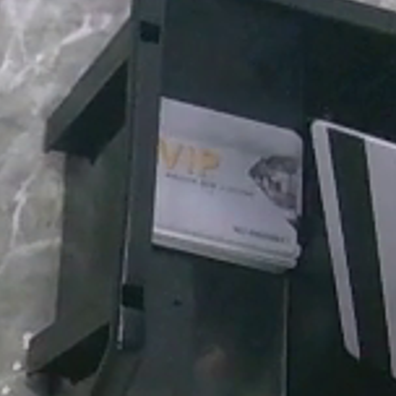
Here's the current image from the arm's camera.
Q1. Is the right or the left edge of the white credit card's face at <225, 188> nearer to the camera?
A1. the left edge

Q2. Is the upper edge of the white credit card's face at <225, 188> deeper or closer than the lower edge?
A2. deeper

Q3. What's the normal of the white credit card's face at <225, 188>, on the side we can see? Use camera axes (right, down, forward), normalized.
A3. (0.47, -0.36, -0.80)

